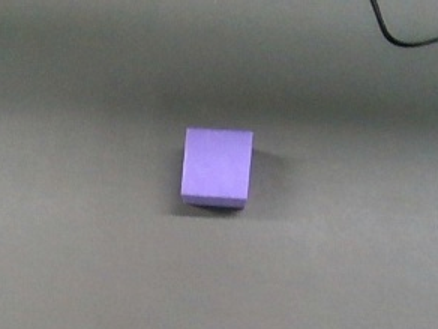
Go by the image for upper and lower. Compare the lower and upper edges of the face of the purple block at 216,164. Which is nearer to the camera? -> Lower
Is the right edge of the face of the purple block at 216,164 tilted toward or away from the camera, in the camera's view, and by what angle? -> Away by 3°
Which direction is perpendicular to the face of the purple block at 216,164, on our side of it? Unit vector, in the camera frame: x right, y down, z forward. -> x=0.05, y=-0.22, z=-0.97
